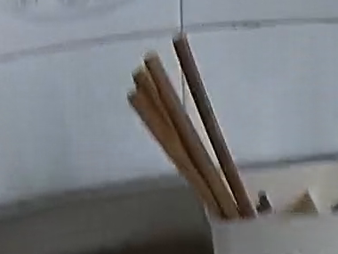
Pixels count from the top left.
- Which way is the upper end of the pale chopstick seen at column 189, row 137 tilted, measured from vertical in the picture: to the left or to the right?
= left
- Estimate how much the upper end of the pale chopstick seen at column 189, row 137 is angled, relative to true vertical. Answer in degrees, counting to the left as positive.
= 21
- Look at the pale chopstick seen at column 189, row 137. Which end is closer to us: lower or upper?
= upper
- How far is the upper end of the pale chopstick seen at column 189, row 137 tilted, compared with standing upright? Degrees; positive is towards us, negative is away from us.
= 9
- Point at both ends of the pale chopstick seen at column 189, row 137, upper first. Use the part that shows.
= column 146, row 54 and column 235, row 218
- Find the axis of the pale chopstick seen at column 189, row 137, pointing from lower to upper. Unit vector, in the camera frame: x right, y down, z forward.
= x=-0.46, y=-0.78, z=-0.42
